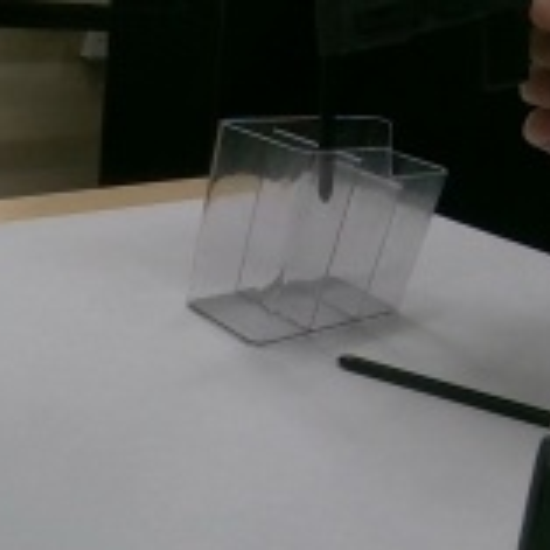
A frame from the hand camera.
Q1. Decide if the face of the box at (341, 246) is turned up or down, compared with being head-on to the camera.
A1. down

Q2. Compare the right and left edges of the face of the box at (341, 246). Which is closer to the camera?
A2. the left edge

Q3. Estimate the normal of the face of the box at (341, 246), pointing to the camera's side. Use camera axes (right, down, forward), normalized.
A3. x=0.70, y=0.40, z=-0.60

